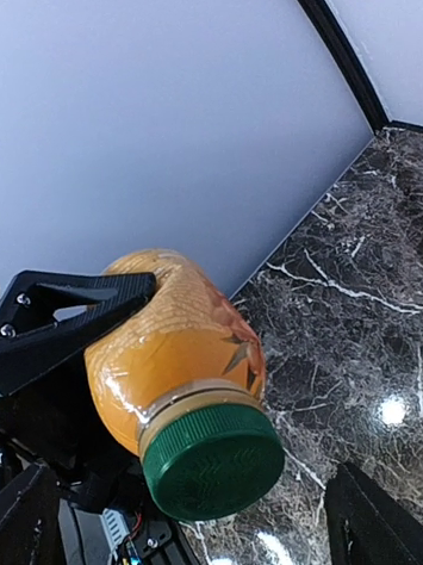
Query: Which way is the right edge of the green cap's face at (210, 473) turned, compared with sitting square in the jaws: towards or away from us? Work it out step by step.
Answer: Normal (right, down, forward): [0.24, 0.30, -0.92]
Line between the fingertips: [1.00, -0.01, 0.04]
Result: away
